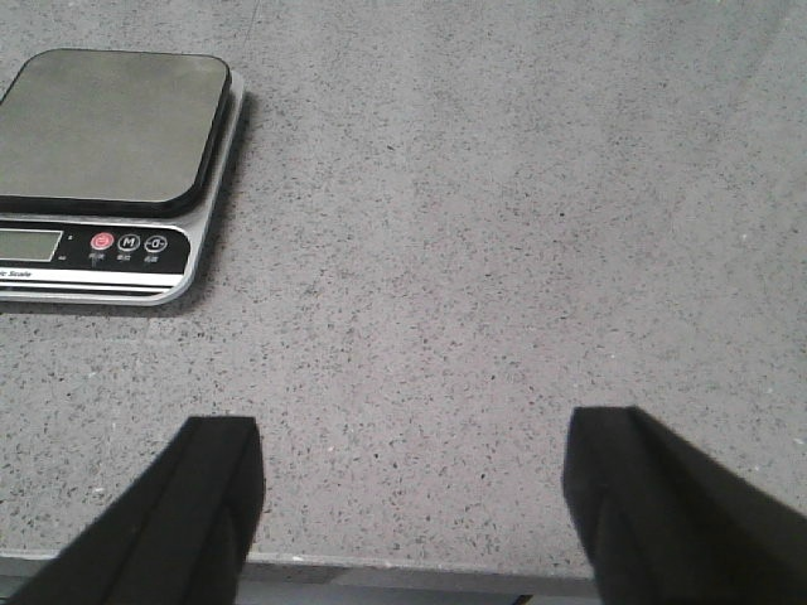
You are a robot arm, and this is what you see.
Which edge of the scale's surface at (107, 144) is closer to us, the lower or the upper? lower
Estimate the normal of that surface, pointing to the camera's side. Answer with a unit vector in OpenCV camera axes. (0.05, -0.57, -0.82)
